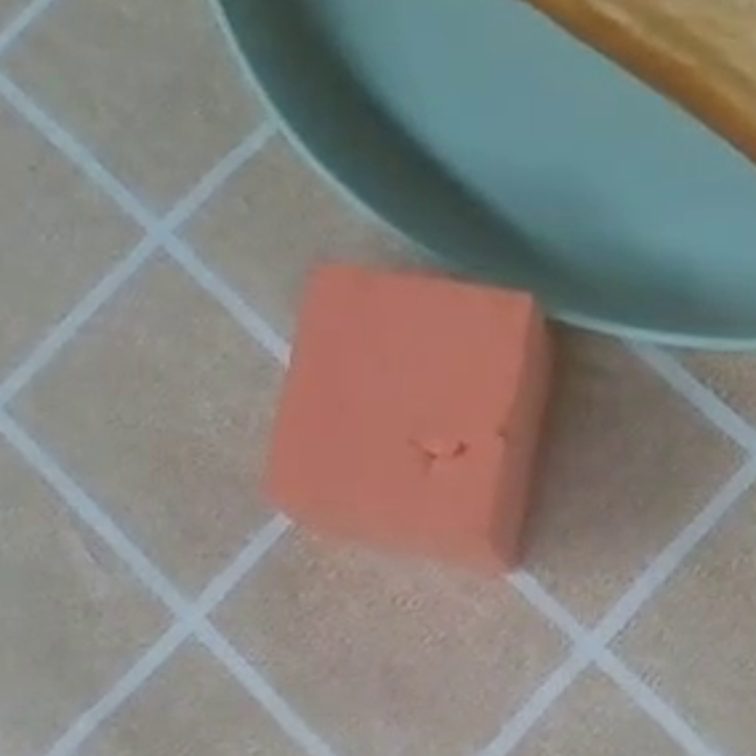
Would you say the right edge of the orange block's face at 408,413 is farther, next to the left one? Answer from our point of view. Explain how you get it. Normal (right, down, forward): x=-0.17, y=-0.21, z=-0.96
Result: No
